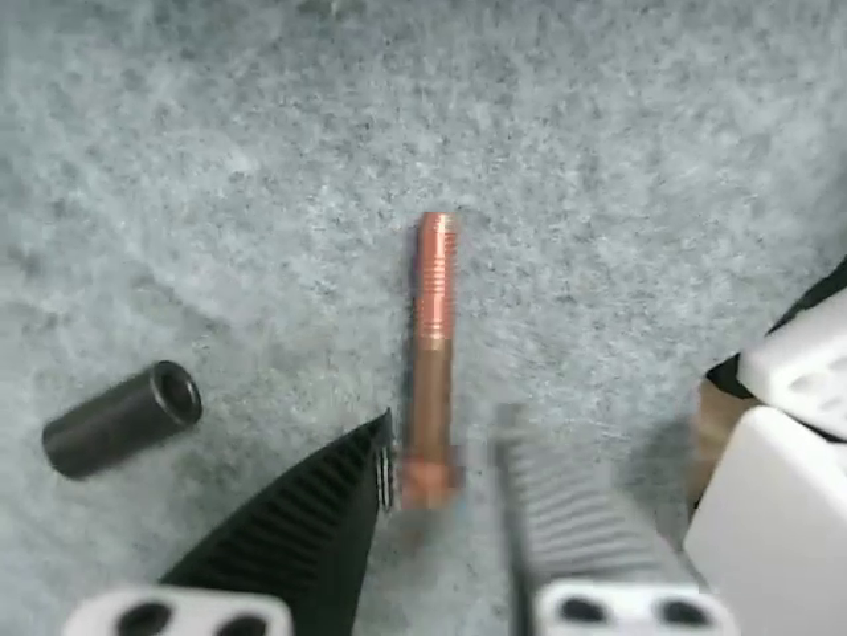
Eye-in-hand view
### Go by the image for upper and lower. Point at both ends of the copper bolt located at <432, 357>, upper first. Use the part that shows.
<438, 212> and <425, 508>

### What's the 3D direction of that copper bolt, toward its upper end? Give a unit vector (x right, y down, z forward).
(0.04, -0.96, -0.27)

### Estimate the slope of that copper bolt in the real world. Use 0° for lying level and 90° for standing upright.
9°

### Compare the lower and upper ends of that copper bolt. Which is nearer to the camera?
Upper

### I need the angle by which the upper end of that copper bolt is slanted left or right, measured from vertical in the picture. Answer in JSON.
{"direction": "right", "degrees": 3}

